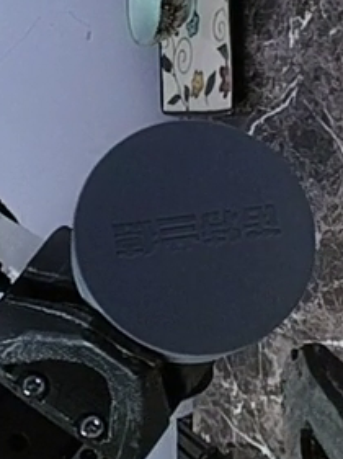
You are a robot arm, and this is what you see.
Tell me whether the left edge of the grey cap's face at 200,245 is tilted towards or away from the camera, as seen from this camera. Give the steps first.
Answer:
Normal (right, down, forward): x=0.11, y=-0.26, z=-0.96
Result: towards
